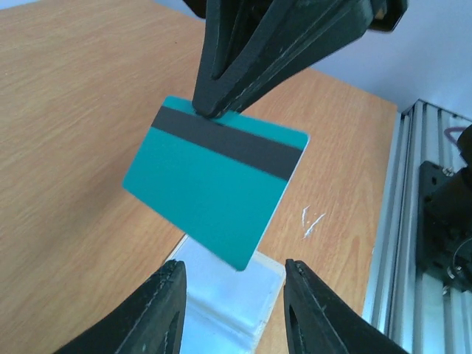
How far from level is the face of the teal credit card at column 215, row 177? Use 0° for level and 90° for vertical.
46°.
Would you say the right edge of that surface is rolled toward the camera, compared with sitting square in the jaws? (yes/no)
Yes.
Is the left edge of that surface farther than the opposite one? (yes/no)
Yes.
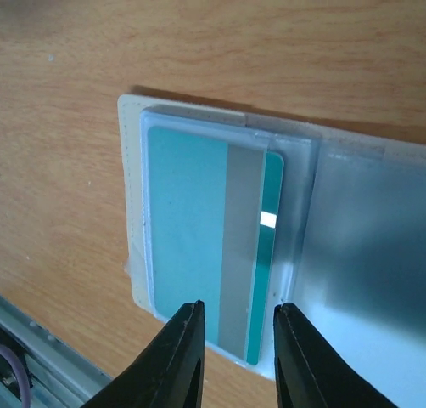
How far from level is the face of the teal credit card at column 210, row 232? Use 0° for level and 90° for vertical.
2°.
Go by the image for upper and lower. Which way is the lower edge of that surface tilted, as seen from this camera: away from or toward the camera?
Away.
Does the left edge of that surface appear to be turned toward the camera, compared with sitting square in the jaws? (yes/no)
No.
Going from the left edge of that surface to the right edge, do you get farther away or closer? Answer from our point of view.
Closer.
